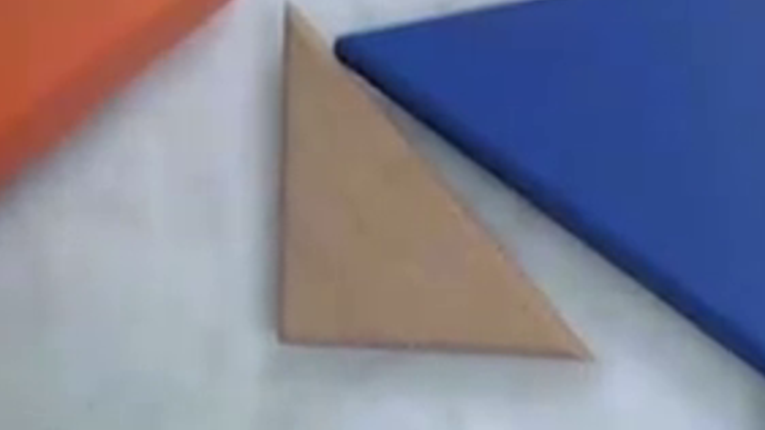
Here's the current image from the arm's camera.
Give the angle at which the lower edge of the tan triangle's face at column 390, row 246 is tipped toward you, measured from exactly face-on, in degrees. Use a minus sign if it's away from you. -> 4
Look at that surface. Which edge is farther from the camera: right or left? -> Left.
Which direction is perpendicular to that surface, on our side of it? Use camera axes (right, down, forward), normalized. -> [-0.17, -0.10, -0.98]
